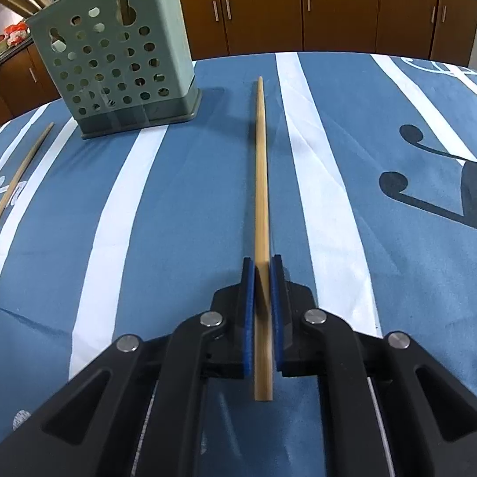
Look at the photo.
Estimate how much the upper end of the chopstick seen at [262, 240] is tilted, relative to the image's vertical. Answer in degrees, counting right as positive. -1
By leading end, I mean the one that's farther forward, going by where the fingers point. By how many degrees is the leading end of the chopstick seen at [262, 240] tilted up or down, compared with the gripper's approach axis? 34° up
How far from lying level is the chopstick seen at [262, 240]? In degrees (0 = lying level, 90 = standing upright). 1°
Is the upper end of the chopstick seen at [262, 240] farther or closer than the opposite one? Farther
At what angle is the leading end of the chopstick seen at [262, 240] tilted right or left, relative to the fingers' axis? 1° left
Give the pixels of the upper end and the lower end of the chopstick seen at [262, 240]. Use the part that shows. [260, 77] and [264, 401]
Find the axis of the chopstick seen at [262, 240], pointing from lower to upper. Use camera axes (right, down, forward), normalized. (0.04, -0.84, 0.54)
